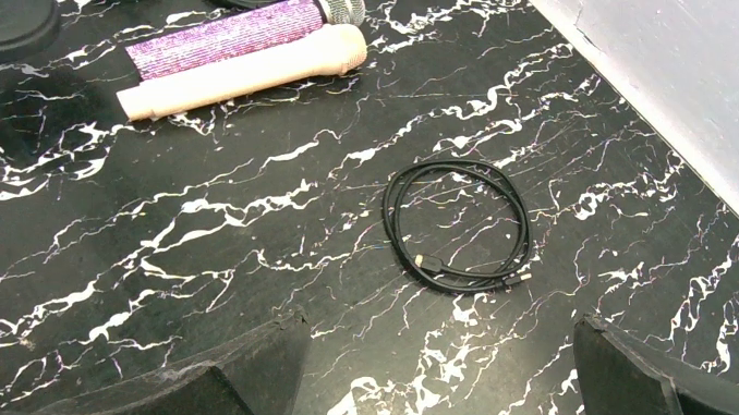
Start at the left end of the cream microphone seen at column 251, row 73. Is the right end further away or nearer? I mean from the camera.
further away
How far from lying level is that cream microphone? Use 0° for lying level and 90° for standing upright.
5°
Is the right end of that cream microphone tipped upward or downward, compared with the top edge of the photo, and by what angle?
up by 16°
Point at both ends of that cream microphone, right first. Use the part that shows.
column 365, row 41 and column 123, row 109
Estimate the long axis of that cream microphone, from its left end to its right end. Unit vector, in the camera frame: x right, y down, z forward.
[0.89, -0.39, 0.24]
